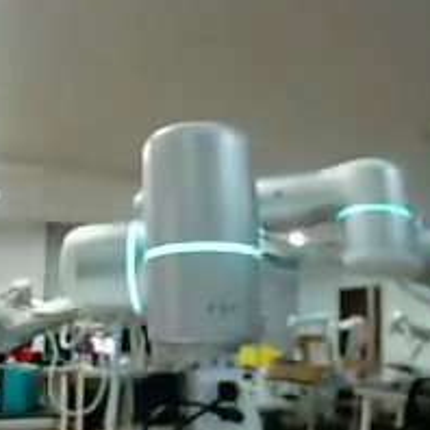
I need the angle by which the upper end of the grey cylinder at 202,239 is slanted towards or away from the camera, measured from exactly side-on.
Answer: 14° away from the camera
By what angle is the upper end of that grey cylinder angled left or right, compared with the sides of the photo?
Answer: 4° left
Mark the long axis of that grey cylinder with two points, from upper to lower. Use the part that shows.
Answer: 191,123 and 208,355
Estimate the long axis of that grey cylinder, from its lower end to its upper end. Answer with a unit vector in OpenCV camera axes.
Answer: x=-0.07, y=-0.96, z=0.27
